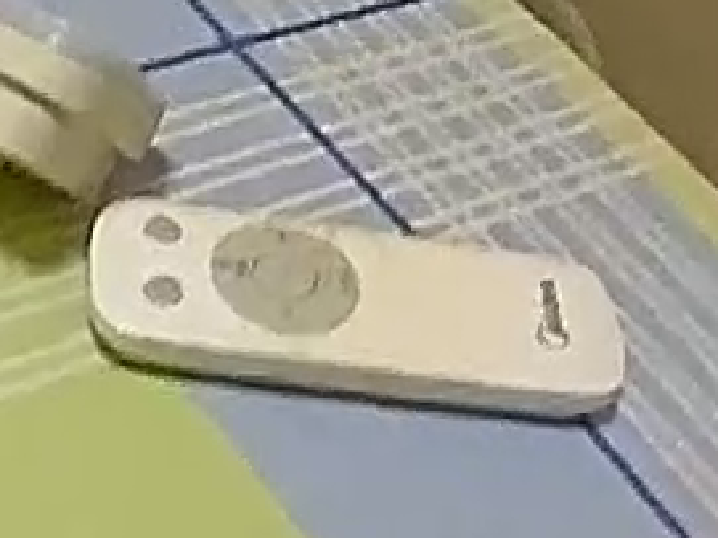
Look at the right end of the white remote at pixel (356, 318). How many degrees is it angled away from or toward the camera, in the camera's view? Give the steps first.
Ends: right (630, 357); left (81, 276)
Axis, left to right (right, down, forward): [0.96, 0.15, 0.24]
Result: away by 14 degrees
